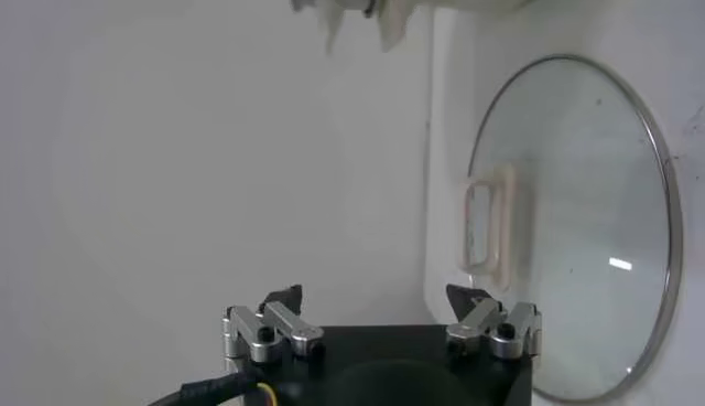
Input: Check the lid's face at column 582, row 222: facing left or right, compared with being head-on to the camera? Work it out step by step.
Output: Normal (right, down, forward): [-1.00, 0.01, -0.09]
Result: left
